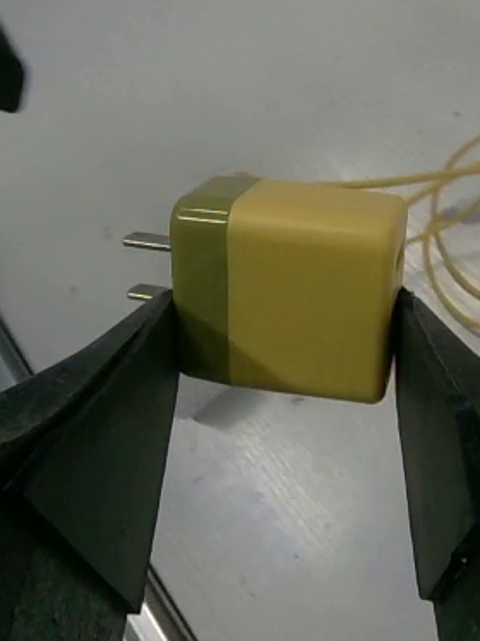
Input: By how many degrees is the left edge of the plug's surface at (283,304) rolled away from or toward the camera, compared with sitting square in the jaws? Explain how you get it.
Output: Normal (right, down, forward): [-0.27, 0.41, -0.87]
Line between the fingertips: [0.99, 0.01, -0.11]
Result: Away from the camera by 10 degrees.
